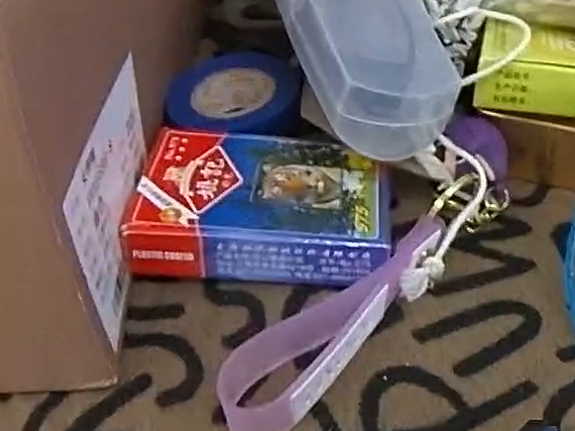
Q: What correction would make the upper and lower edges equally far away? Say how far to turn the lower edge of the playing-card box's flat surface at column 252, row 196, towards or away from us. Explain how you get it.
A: Normal (right, down, forward): x=0.02, y=-0.79, z=-0.61
Result: Turn it away from us by 54°
